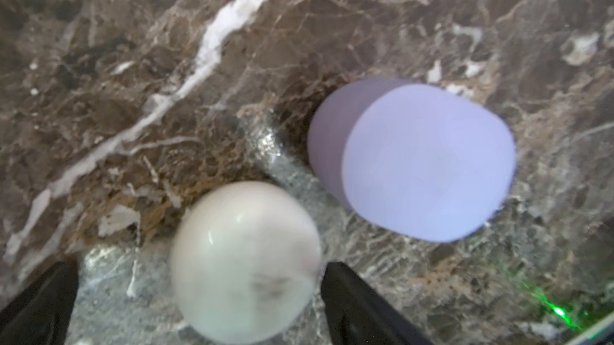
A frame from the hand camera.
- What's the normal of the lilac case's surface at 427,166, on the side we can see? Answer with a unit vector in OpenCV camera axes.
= x=0.44, y=0.38, z=-0.81
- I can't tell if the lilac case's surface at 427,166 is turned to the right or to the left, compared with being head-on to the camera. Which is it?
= right
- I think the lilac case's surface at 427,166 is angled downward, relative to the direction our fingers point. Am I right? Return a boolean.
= false
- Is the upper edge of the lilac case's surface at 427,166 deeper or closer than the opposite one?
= closer
